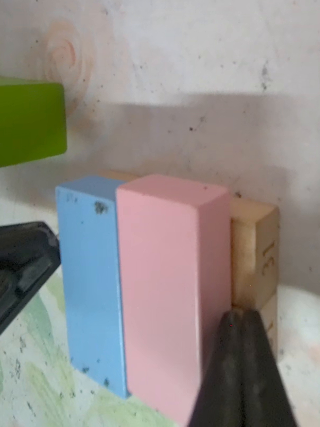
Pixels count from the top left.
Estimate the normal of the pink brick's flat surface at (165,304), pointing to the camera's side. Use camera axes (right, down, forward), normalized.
x=-0.66, y=0.30, z=-0.69
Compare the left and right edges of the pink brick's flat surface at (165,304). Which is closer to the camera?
right
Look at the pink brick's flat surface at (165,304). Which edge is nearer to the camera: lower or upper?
upper
